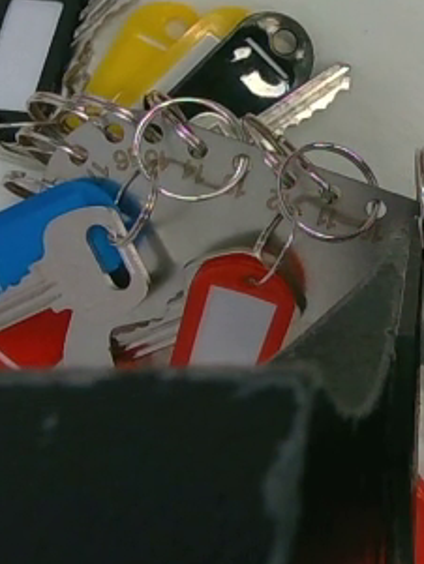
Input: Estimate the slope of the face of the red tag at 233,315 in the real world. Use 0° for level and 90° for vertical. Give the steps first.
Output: Normal (right, down, forward): [-0.25, 0.18, -0.95]
Up: [-0.17, -0.01, -0.98]
Result: 12°
